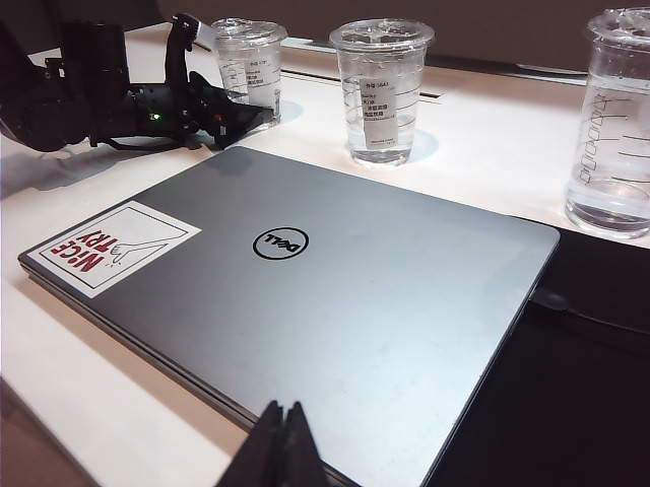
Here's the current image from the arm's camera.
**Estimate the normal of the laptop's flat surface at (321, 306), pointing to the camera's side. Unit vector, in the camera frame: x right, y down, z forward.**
[-0.07, -0.81, -0.58]

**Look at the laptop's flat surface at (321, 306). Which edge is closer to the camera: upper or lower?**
The lower edge

